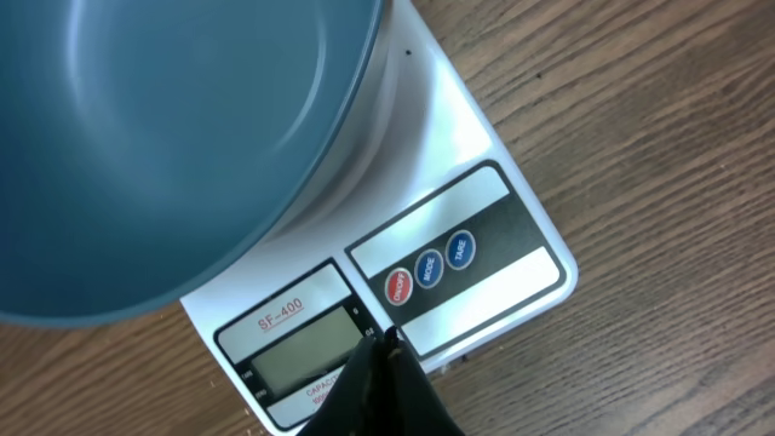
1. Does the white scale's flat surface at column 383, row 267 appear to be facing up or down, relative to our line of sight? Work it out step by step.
Normal (right, down, forward): [-0.14, 0.14, -0.98]
Result: Down.
